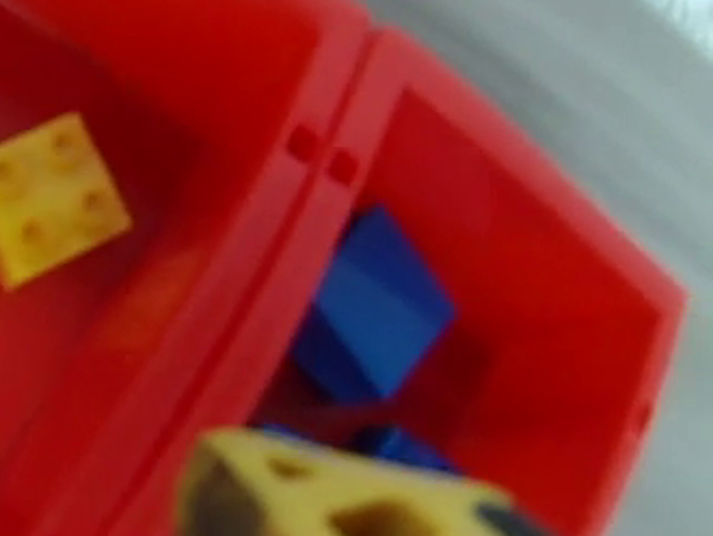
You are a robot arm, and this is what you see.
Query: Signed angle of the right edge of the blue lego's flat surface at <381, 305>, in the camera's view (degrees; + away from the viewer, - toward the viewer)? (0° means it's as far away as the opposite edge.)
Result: 31
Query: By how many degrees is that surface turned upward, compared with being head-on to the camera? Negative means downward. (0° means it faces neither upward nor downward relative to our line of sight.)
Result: 4
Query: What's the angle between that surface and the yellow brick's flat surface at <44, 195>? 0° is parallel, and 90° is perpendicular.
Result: 2°
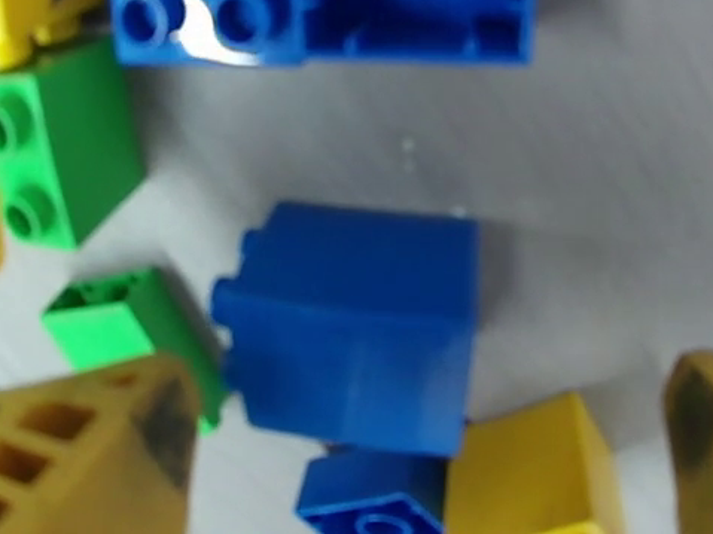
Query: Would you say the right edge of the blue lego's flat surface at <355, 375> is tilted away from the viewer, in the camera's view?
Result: no
